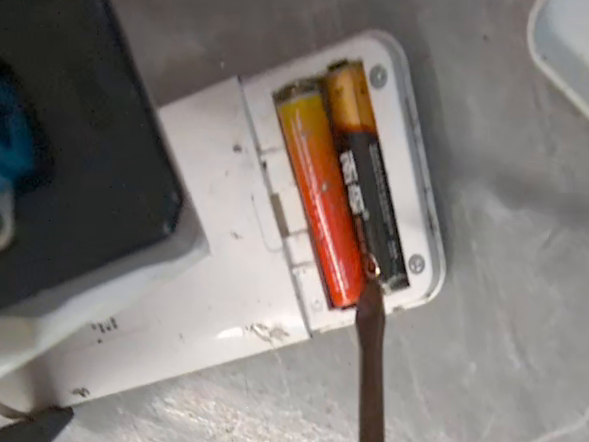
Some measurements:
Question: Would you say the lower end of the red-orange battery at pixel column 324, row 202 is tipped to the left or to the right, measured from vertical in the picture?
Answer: right

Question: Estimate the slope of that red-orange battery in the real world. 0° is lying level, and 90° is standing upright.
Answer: 2 deg

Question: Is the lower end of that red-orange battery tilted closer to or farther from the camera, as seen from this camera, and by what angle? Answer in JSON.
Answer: {"direction": "closer", "degrees": 4}

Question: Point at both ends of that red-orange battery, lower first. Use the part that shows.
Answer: column 351, row 307 and column 294, row 82

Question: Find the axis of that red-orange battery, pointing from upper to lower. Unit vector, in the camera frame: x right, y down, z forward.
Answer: [0.28, 0.96, -0.07]

